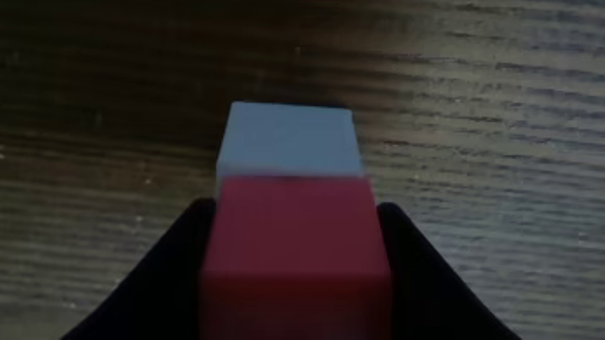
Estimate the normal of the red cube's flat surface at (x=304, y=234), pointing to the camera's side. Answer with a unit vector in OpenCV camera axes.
x=0.09, y=-0.83, z=-0.55

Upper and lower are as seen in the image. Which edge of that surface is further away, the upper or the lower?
upper

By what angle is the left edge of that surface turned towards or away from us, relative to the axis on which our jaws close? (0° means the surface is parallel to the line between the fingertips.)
5° towards

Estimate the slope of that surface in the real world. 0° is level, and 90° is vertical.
86°

